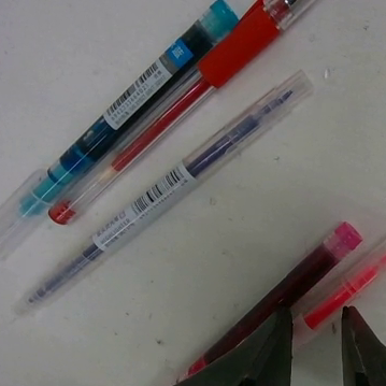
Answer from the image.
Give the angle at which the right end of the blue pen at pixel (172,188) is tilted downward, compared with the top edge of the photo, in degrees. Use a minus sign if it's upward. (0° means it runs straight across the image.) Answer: -40
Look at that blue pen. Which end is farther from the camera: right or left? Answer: left
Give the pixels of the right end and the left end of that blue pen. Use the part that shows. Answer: (306,77) and (20,314)
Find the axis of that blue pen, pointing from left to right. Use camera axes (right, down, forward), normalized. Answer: (0.70, -0.59, -0.40)
